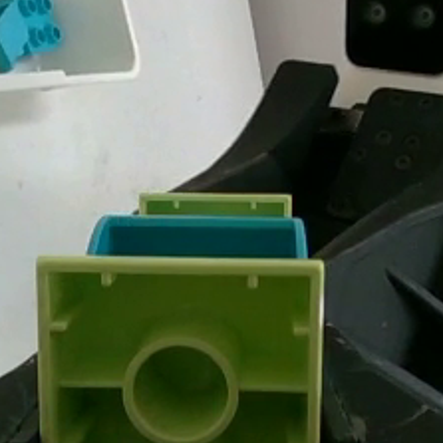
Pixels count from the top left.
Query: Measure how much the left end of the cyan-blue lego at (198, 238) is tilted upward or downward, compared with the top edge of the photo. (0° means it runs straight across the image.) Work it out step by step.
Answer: Ends: left (88, 237); right (306, 238)
Result: 0 degrees.
